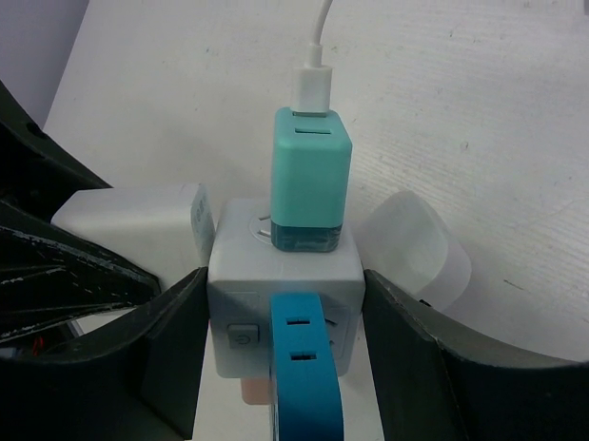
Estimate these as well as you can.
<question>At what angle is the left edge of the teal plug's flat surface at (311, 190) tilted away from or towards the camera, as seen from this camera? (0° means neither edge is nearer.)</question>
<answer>away by 1°</answer>
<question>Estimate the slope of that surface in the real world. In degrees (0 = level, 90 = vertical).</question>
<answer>50°</answer>
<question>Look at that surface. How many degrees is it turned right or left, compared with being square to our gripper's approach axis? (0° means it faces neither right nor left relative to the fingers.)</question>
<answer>left by 3°</answer>
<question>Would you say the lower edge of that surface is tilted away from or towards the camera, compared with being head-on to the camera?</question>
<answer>away</answer>
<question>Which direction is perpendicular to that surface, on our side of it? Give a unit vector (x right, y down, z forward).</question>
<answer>(-0.05, 0.49, -0.87)</answer>
